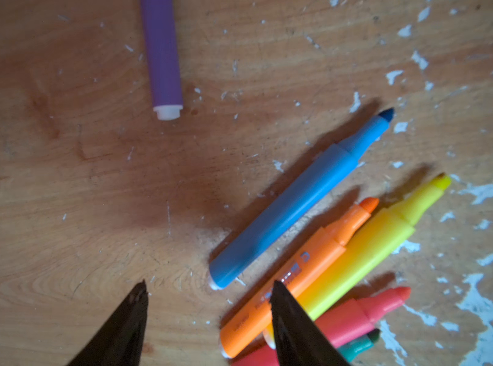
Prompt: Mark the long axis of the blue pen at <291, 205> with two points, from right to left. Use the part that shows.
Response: <393, 108> and <208, 283>

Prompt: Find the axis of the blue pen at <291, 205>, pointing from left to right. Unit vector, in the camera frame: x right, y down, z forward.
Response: [0.69, -0.70, -0.18]

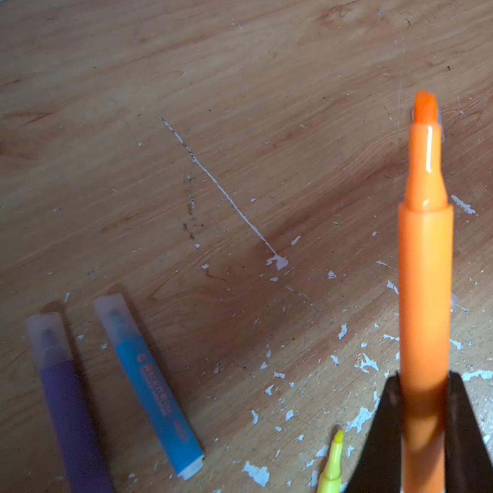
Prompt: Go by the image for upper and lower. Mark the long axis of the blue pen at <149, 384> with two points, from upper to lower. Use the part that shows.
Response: <103, 296> and <195, 473>

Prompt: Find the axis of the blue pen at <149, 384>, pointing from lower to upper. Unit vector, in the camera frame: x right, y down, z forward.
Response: [-0.47, -0.79, 0.40]

